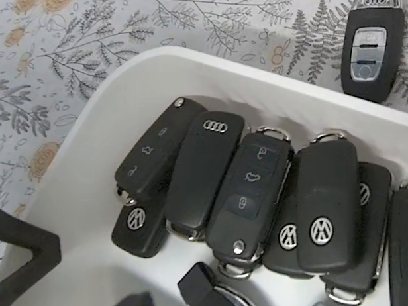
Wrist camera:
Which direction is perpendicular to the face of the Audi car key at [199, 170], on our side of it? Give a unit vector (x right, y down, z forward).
[-0.54, -0.26, -0.80]

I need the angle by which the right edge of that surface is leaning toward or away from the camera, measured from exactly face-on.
toward by 34 deg

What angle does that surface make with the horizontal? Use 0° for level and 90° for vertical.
2 deg

